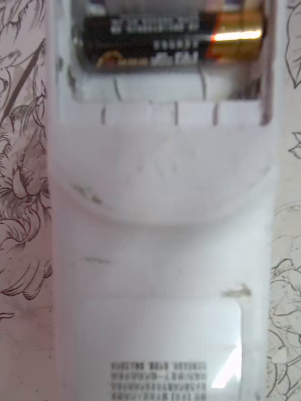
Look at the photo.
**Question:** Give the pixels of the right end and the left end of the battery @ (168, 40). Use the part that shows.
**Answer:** (264, 35) and (75, 46)

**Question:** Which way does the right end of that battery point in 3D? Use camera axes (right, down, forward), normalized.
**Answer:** x=1.00, y=-0.04, z=-0.06

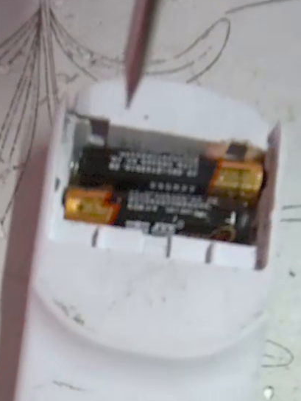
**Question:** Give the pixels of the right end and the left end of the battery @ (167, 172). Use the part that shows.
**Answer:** (263, 182) and (75, 162)

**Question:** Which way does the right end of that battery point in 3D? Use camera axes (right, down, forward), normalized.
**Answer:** x=0.99, y=0.12, z=0.06

